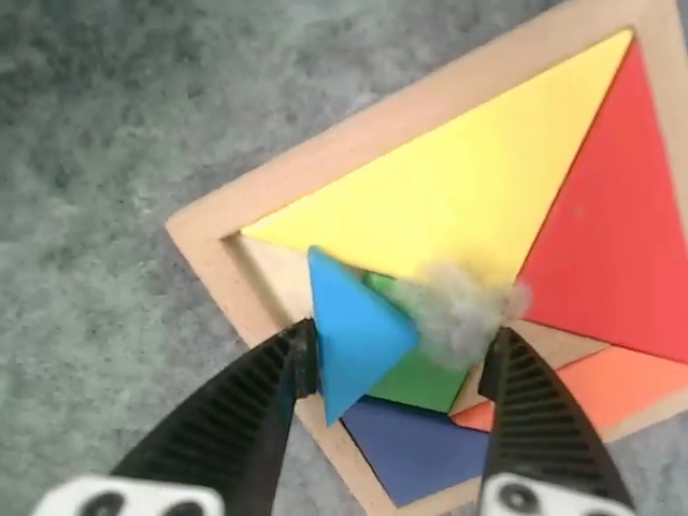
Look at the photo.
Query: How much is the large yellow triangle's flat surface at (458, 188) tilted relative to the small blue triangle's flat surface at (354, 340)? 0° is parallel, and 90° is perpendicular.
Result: 5°
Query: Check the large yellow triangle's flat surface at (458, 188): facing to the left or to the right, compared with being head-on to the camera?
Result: right
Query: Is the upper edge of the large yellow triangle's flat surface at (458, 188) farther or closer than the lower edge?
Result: closer
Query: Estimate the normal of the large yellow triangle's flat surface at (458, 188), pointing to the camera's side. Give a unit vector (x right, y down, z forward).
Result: (0.10, 0.33, -0.94)
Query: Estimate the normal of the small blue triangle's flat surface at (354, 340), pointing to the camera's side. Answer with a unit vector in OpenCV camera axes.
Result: (0.01, 0.33, -0.95)
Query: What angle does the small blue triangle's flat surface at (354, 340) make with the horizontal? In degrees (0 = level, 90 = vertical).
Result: 6°
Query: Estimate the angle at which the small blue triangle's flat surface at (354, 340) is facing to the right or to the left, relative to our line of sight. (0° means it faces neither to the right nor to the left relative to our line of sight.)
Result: right by 2°
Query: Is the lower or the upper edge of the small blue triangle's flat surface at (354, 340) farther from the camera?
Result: lower
